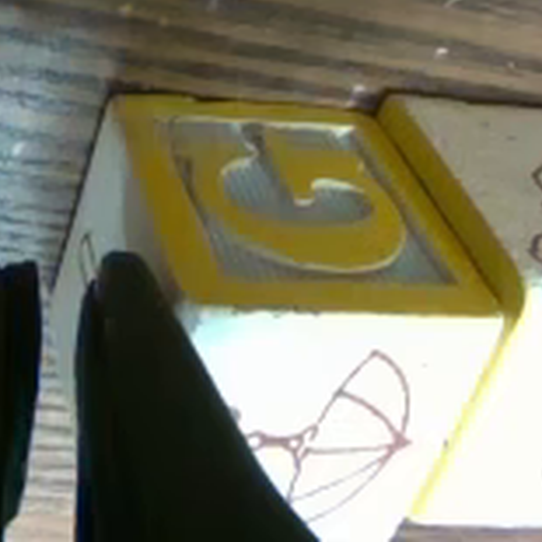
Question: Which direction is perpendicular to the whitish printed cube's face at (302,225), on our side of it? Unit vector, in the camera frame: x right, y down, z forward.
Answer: (0.28, -0.72, -0.63)

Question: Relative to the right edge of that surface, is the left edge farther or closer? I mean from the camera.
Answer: closer

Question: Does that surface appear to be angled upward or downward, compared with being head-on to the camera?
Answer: up

